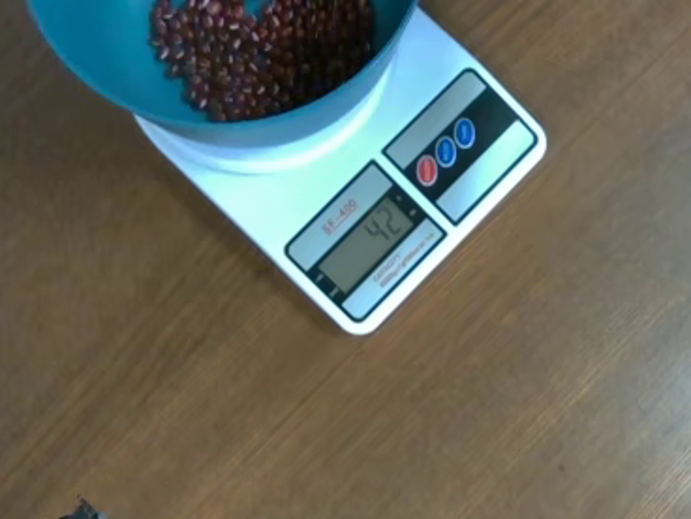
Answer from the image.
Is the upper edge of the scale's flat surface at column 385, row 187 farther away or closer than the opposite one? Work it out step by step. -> Normal (right, down, forward): (0.01, -0.16, -0.99)
Result: farther away
